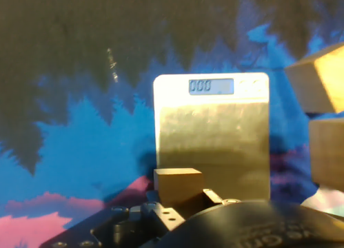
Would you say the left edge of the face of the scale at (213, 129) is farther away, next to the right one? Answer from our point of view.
No.

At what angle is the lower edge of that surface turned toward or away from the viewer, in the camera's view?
4° away.

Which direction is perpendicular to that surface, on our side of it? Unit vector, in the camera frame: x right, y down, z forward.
(0.14, 0.05, -0.99)

